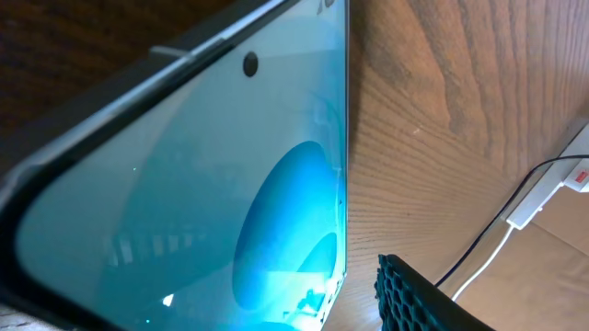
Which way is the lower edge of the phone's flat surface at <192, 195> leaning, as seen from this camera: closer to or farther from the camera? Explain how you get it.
Normal (right, down, forward): (0.73, 0.33, -0.60)
Result: farther
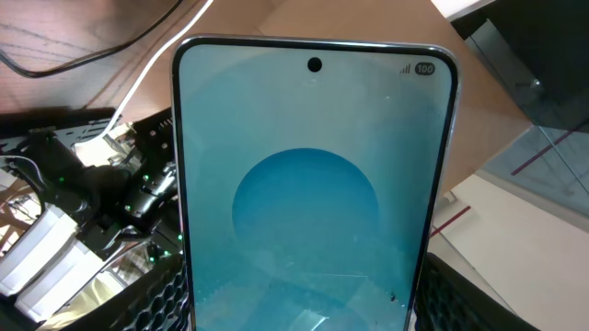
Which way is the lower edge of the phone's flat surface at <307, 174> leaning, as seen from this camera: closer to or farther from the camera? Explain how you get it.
Normal (right, down, forward): (-0.02, 0.24, -0.97)
Result: farther
